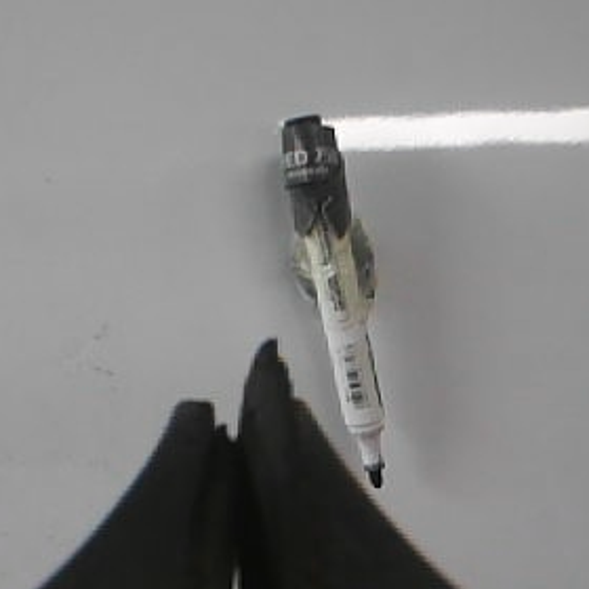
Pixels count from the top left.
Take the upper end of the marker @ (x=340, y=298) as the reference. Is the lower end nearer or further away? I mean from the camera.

further away

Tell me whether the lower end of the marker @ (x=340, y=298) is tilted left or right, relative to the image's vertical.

right

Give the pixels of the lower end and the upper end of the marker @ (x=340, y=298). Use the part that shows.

(x=379, y=486) and (x=303, y=116)

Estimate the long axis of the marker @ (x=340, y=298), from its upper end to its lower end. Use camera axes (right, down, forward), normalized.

(0.20, 0.90, 0.38)

